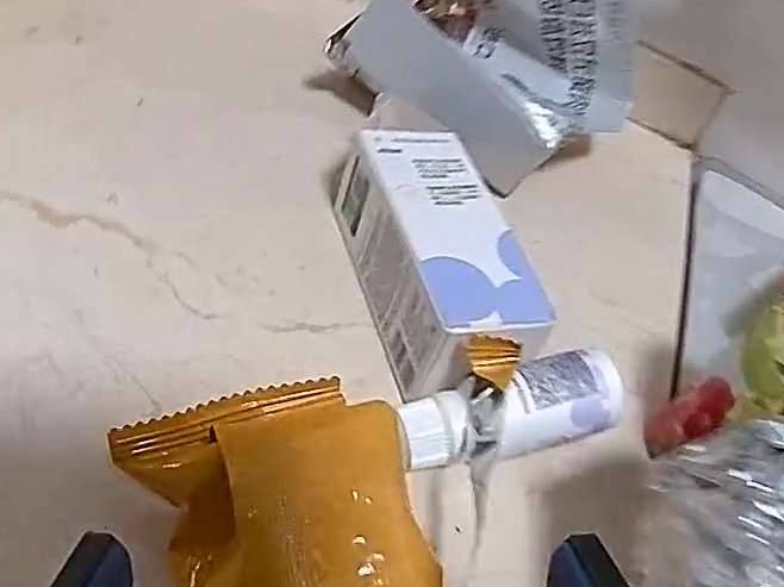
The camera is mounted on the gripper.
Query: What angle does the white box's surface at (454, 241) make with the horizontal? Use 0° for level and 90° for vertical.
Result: 2°
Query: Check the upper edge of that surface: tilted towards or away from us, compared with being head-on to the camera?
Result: away
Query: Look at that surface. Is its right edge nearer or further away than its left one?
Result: further away
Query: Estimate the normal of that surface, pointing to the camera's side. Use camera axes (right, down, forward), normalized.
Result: [0.26, -0.66, -0.70]
